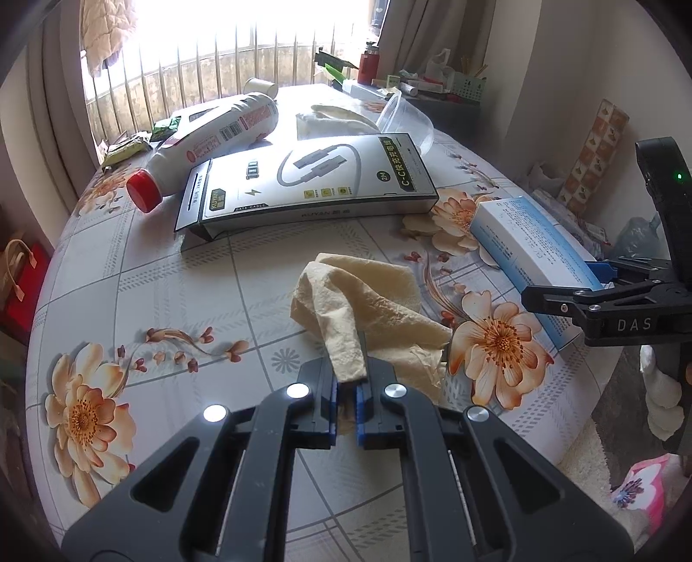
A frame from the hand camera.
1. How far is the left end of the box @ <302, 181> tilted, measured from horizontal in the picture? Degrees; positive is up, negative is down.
-9
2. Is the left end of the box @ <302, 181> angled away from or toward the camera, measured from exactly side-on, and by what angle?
Toward by 8°.
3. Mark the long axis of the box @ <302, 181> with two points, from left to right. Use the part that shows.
<172, 211> and <436, 169>
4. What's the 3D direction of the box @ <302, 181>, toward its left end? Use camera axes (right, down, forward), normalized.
x=-0.96, y=0.20, z=-0.20
